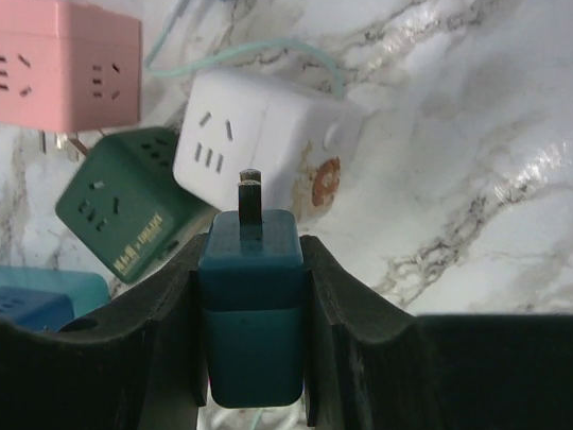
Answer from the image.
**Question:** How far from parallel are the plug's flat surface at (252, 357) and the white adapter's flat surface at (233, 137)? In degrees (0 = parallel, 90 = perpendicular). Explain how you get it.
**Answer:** Normal (right, down, forward): [0.05, 0.31, -0.95]
Other normal: [-0.44, 0.17, -0.88]
Result: 30°

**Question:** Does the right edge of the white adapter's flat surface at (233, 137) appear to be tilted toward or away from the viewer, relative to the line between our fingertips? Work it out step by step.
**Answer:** Normal (right, down, forward): [-0.44, 0.17, -0.88]
Line between the fingertips: [1.00, -0.01, 0.02]
Result: toward

